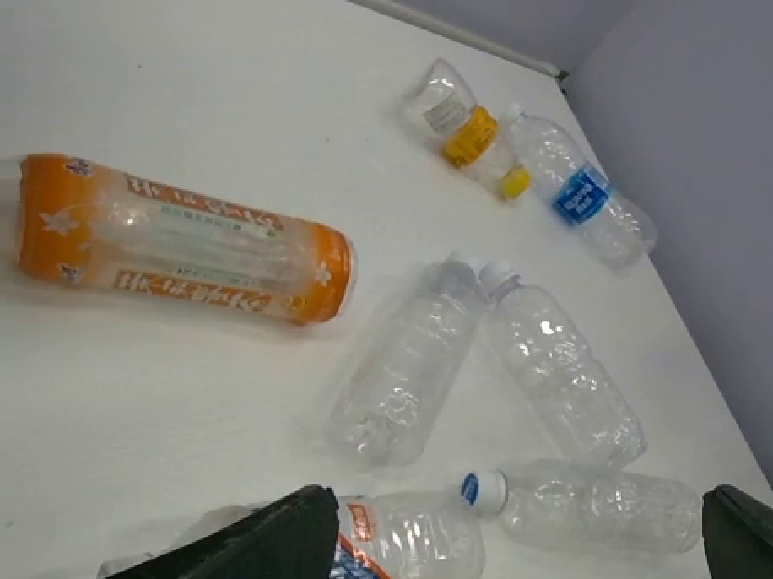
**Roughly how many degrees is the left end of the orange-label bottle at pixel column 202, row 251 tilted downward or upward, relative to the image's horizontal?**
Upward by 13°.

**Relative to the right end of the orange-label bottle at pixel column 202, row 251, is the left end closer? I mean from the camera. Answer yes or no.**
Yes.

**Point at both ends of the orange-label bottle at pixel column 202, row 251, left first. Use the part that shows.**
column 15, row 207 and column 352, row 286

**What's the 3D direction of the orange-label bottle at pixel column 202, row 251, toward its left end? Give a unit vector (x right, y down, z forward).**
(-0.85, -0.19, -0.49)

